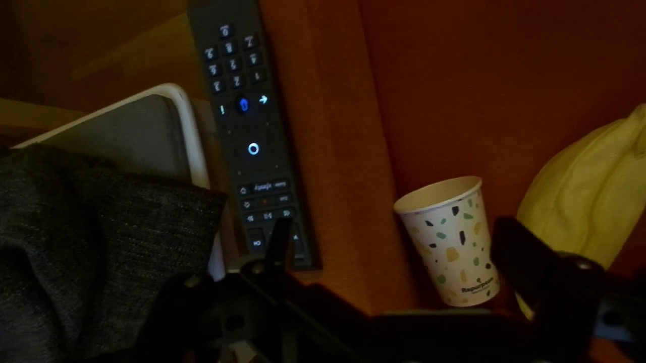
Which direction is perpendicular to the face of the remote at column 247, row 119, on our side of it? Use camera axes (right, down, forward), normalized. x=-0.22, y=0.20, z=-0.95
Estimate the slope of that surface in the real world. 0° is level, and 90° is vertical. 11°
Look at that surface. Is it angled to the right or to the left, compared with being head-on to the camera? left
